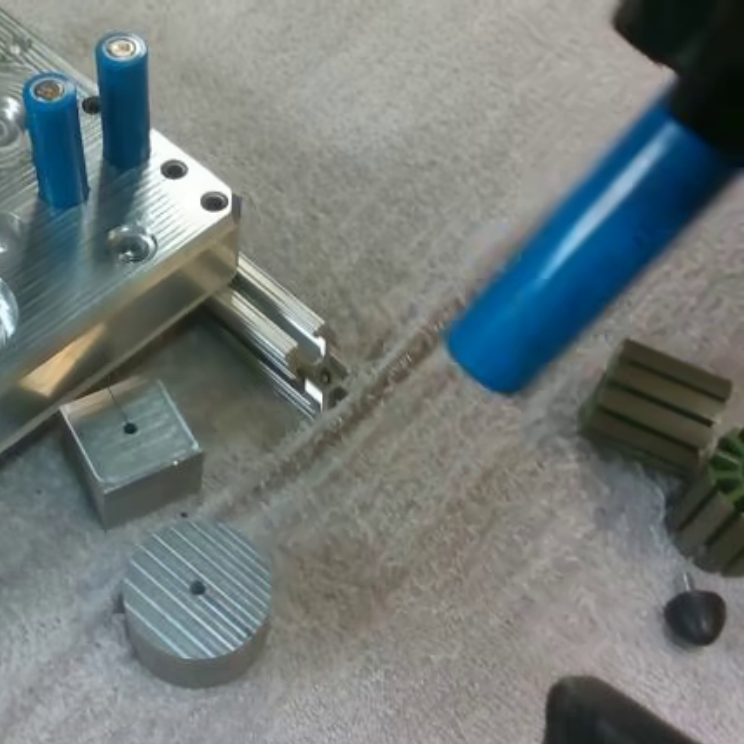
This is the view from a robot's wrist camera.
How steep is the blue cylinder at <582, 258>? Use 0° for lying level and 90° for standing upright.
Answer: 58°.
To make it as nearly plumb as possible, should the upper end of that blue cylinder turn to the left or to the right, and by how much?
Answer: Turn it 19° left.
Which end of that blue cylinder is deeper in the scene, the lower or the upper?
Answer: Lower.
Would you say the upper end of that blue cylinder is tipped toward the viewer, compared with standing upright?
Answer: No.
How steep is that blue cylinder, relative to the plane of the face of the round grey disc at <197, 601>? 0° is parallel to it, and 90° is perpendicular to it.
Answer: 58°.
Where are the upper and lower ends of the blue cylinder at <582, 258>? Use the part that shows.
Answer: <702, 128> and <472, 376>
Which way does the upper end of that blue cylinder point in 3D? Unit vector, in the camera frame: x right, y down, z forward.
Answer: [0.56, -0.68, -0.48]
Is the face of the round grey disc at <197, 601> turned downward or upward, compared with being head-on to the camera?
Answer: Up.
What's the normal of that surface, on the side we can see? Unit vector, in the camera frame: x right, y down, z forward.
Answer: [0.15, -0.56, -0.82]
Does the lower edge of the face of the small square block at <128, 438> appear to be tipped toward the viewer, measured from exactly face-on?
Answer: Yes.
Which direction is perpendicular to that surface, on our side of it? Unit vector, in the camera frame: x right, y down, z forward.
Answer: [0.14, -0.56, -0.82]
